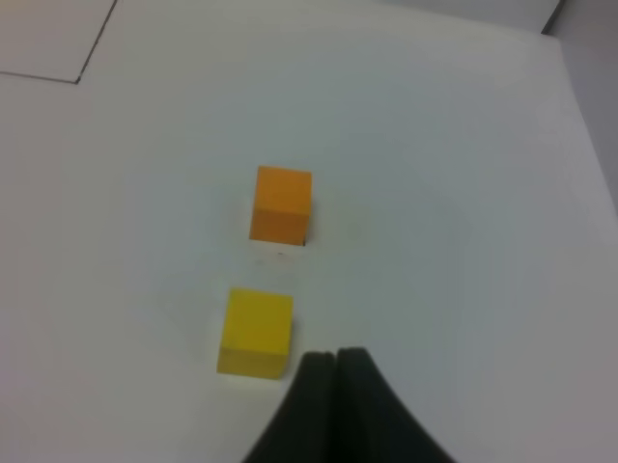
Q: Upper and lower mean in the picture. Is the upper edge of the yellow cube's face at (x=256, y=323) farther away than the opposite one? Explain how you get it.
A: Normal (right, down, forward): (0.24, -0.50, -0.83)
Result: yes
